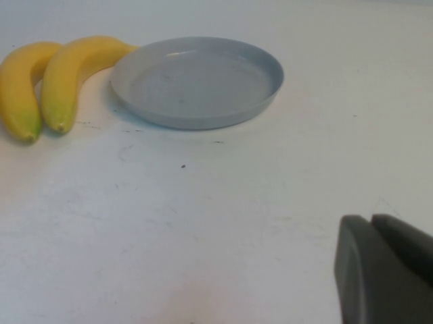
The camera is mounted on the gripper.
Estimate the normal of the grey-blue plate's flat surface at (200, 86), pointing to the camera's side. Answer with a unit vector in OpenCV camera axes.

(0.02, -0.74, -0.67)

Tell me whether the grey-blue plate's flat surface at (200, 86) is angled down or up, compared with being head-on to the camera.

Up

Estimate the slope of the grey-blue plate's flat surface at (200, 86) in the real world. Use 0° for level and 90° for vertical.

3 degrees

